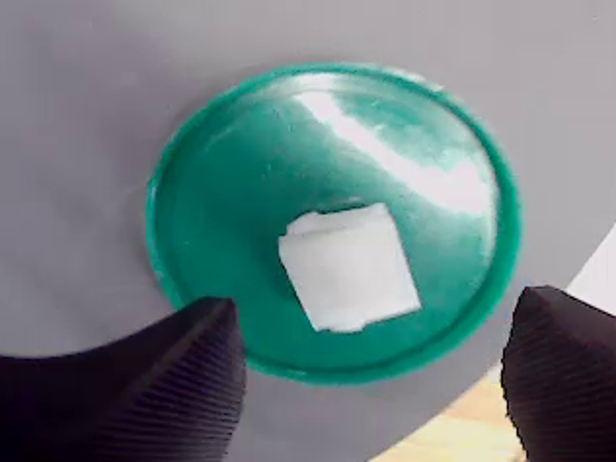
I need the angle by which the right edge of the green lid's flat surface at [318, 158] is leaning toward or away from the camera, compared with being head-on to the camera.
3° away from the camera.
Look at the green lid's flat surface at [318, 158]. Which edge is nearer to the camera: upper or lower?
The upper edge.
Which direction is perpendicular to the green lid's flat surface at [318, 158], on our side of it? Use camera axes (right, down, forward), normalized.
x=0.02, y=0.37, z=-0.93
